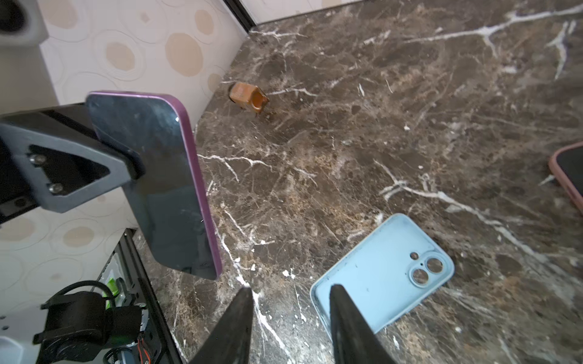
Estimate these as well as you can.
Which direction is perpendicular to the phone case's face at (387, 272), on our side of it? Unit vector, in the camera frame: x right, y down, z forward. x=-0.52, y=-0.35, z=-0.78
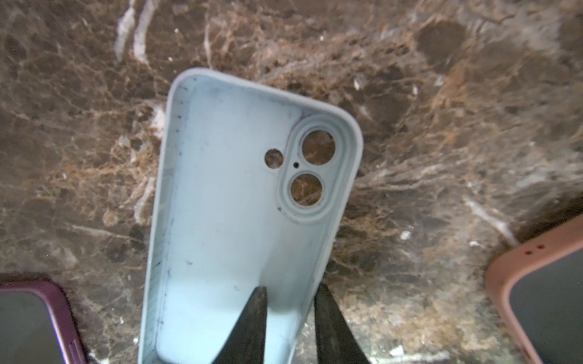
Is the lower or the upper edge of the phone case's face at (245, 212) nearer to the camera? the upper edge
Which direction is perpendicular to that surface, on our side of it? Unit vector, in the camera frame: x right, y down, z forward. x=-0.07, y=0.23, z=-0.97
